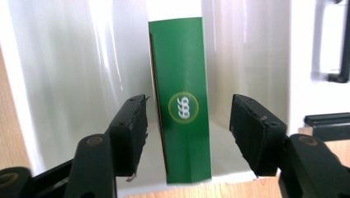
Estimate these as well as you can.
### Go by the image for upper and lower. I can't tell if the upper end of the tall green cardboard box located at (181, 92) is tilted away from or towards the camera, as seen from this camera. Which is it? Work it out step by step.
Ends: upper (171, 0); lower (191, 182)
Axis, lower to upper (right, down, forward): (-0.11, -0.98, -0.17)
Result: towards

